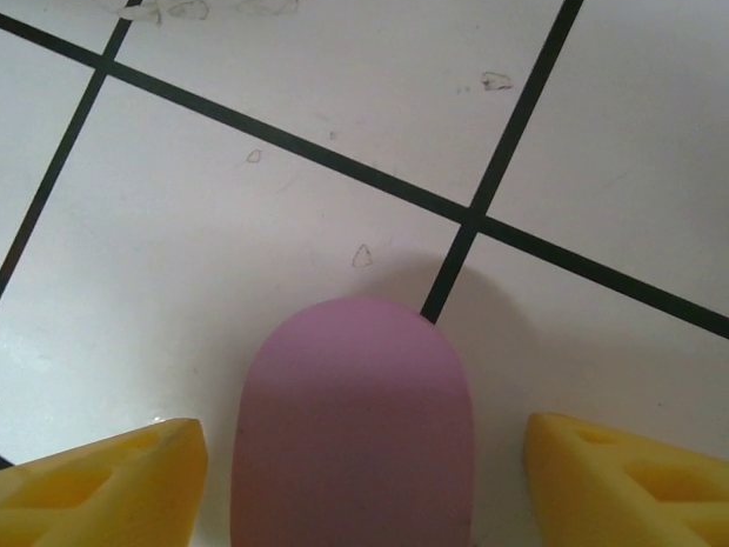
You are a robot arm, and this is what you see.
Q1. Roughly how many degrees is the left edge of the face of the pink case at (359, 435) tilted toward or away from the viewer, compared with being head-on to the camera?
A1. 3 degrees away

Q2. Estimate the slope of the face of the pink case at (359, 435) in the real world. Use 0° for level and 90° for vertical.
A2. 9 degrees

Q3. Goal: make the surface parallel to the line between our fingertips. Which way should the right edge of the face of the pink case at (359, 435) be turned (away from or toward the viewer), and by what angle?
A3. turn it 3 degrees away from the viewer

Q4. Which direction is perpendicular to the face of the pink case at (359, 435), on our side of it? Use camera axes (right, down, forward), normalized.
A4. (-0.05, -0.21, -0.98)

